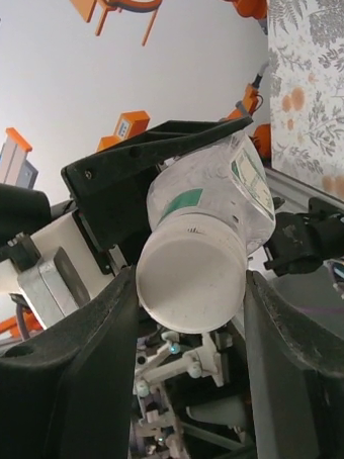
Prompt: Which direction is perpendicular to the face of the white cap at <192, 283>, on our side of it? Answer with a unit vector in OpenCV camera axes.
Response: [-0.16, 0.29, -0.95]

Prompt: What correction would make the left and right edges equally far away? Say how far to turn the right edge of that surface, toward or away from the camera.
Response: Turn it away from the camera by 7 degrees

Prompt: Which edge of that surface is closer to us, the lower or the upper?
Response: Upper

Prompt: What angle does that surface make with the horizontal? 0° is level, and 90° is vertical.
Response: 67 degrees

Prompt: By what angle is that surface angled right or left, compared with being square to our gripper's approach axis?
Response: Left by 6 degrees

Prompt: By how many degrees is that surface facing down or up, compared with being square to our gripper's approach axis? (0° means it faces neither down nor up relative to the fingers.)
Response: Up by 35 degrees

